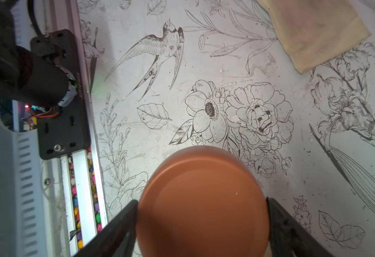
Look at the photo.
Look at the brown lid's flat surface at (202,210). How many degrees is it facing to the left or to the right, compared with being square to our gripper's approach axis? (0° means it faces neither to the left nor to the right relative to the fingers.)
right by 1°

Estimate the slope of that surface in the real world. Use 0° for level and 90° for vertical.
11°

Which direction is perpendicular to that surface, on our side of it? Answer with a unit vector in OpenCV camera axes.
x=-0.10, y=0.04, z=-0.99

